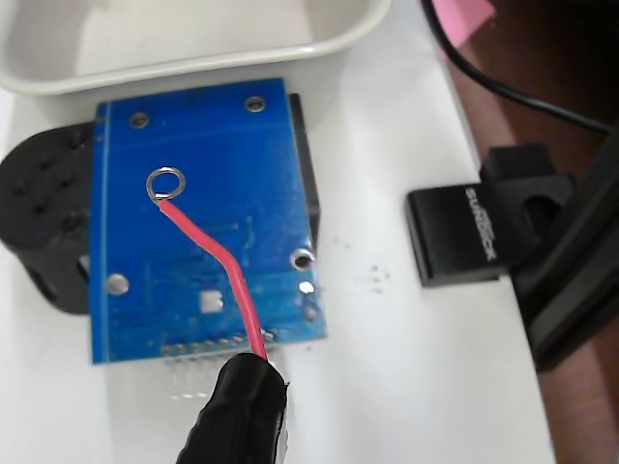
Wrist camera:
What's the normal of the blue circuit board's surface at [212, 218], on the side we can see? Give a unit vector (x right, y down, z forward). [0.02, -0.50, -0.86]
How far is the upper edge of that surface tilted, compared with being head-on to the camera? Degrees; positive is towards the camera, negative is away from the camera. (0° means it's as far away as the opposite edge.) -32
